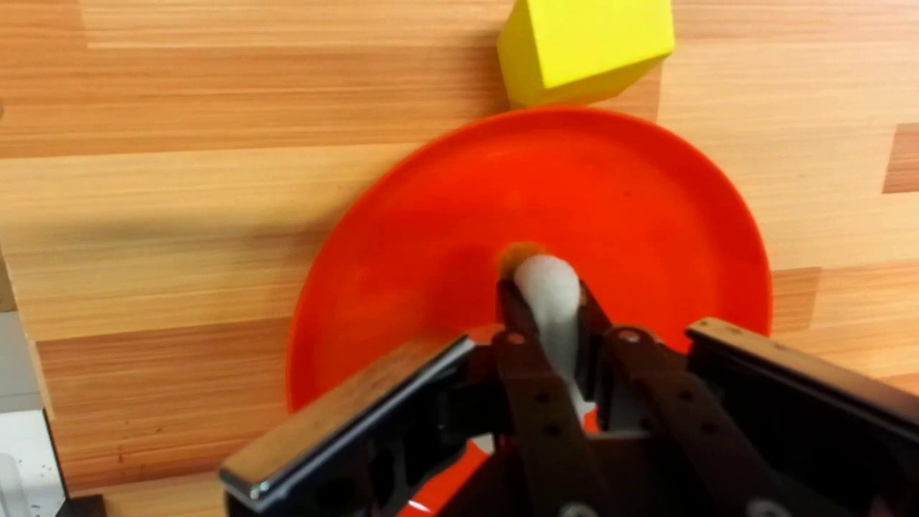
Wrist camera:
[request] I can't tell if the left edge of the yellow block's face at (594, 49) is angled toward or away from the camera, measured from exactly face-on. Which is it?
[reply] Toward.
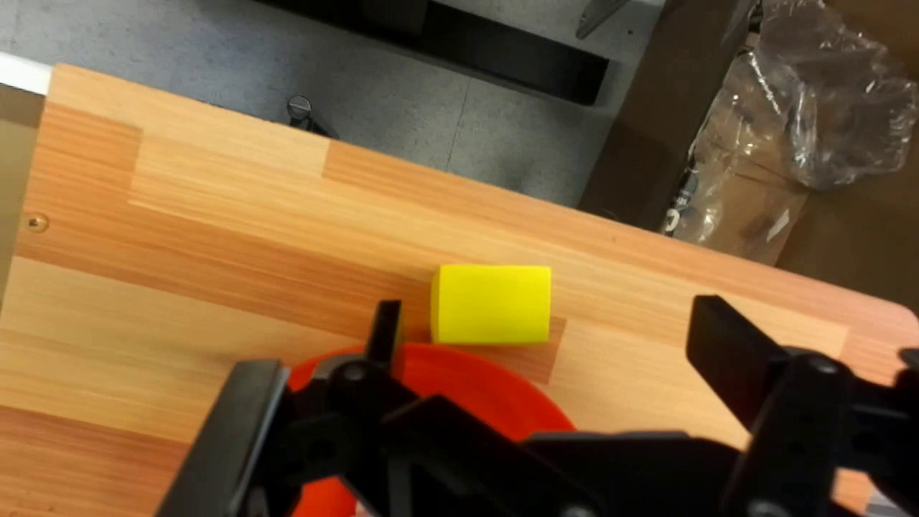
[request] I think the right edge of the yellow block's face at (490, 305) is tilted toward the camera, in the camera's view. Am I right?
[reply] No.
